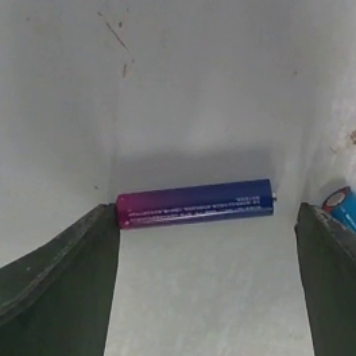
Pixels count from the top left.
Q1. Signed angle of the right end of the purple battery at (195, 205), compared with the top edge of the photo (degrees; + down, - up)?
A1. -6

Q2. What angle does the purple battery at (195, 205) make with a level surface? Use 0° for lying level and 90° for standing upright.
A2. 6 degrees.

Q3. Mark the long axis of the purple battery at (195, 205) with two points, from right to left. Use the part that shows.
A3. (274, 196) and (116, 213)

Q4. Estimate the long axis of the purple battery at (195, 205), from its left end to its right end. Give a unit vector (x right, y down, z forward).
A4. [0.99, -0.10, -0.01]

